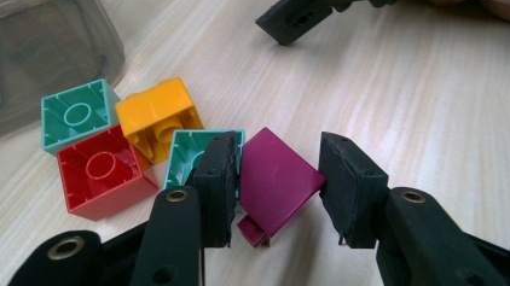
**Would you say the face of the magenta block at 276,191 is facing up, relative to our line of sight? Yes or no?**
yes

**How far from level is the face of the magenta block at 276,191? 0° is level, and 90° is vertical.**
6°

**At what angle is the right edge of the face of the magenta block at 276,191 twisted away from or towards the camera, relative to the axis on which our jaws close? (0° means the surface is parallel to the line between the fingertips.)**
3° away

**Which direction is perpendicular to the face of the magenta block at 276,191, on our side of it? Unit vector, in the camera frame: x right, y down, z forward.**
[0.05, -0.48, -0.88]

